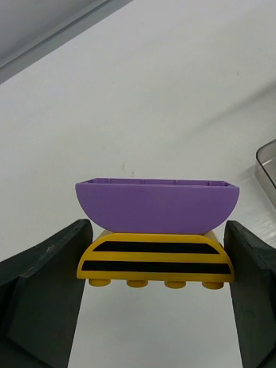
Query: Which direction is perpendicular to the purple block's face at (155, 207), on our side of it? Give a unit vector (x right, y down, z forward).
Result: [-0.10, 0.20, -0.98]
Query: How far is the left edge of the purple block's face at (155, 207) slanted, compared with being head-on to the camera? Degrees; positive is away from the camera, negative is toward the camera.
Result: 3
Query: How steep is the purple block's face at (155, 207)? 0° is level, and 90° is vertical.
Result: 27 deg
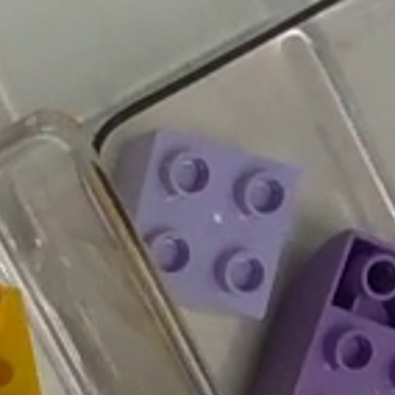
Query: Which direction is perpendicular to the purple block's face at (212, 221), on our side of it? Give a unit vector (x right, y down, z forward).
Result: [0.36, -0.04, -0.93]
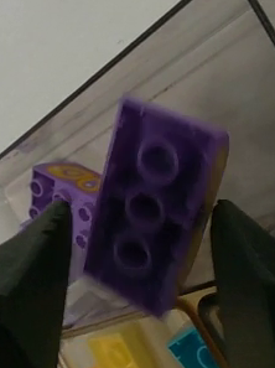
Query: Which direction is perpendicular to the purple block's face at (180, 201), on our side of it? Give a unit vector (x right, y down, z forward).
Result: [-0.38, 0.24, -0.89]
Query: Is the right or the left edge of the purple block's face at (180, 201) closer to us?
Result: right
